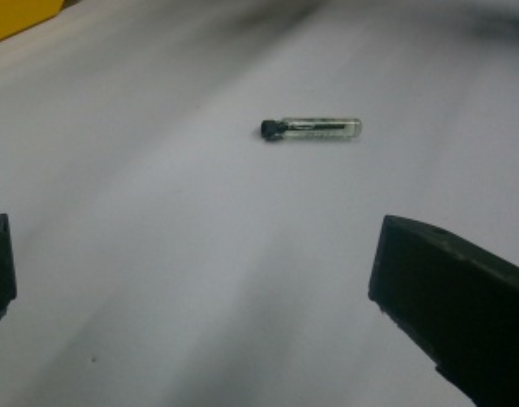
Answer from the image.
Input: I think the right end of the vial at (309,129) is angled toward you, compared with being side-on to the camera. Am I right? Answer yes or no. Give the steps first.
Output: Ends: right (360,128); left (261,129)
Axis, left to right (right, down, forward): (0.92, -0.04, 0.38)
Result: No.
